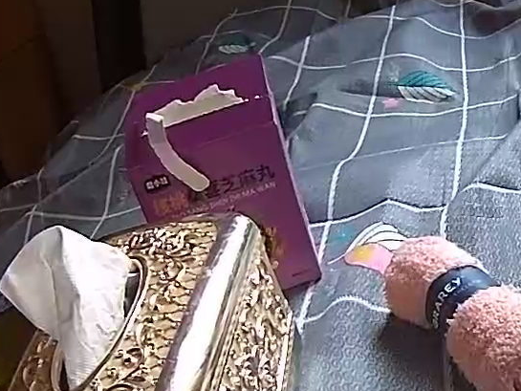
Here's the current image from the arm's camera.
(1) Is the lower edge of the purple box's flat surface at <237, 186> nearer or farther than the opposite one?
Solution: Farther.
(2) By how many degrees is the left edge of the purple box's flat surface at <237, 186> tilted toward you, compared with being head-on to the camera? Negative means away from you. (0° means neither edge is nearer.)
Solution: 0
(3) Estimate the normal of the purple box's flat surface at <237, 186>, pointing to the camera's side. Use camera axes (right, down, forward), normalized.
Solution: x=0.04, y=0.47, z=-0.88
